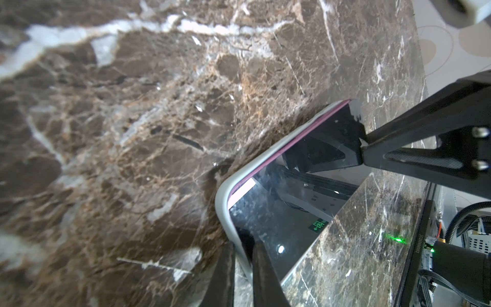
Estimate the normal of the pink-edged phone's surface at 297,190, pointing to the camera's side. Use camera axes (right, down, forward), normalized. [0.55, 0.03, -0.84]
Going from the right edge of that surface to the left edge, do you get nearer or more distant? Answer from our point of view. nearer
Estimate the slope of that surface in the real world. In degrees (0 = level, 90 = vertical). 2°
